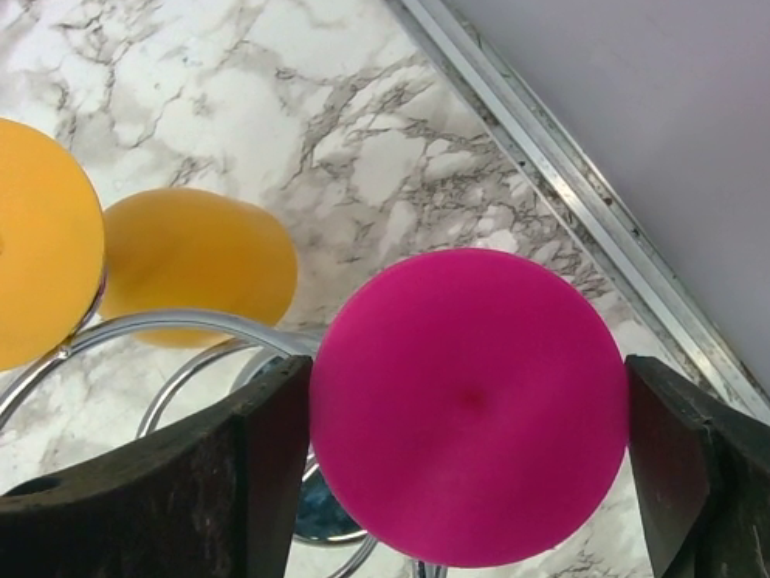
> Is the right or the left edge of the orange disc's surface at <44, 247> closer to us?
Right
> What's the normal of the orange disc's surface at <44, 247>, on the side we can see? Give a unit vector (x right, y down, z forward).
[-0.18, -0.03, -0.98]
